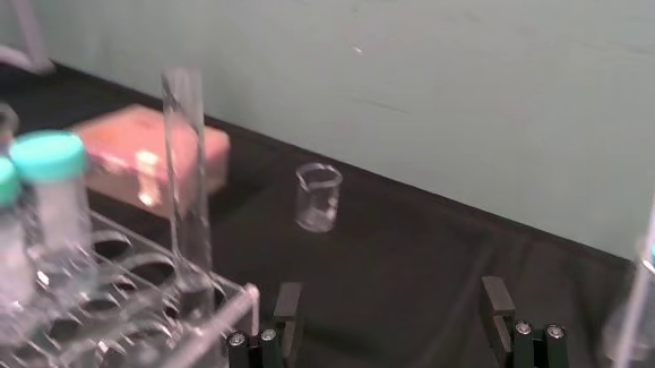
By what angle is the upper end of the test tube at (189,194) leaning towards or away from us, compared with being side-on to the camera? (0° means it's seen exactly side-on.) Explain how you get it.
Ends: upper (182,68); lower (197,327)
Axis, lower to upper (right, down, forward): (0.02, -0.94, -0.34)
Result: towards us by 22°
